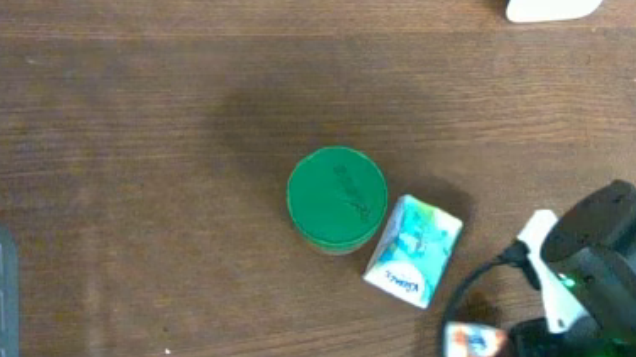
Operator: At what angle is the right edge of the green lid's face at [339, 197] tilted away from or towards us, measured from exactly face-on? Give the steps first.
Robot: Normal (right, down, forward): x=0.00, y=-0.20, z=-0.98
Result: 2° away
